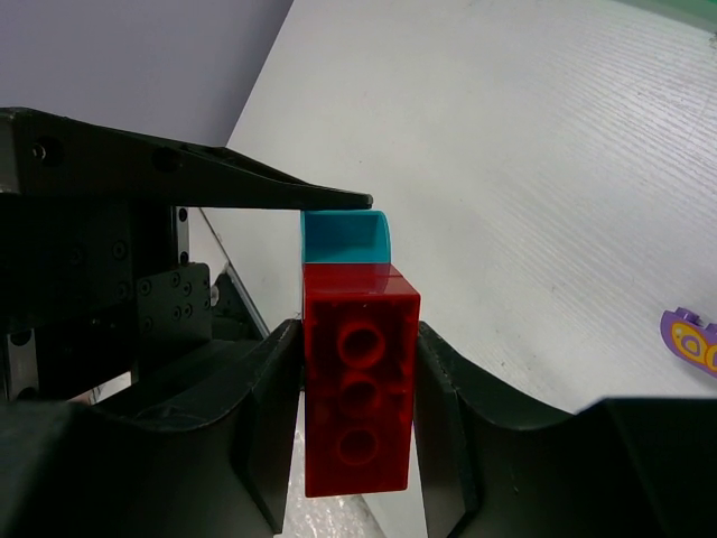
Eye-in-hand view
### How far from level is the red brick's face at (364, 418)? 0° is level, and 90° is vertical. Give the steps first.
Normal (right, down, forward): (0.09, 0.17, -0.98)
Up: (-0.68, -0.10, -0.72)
Result: 51 degrees

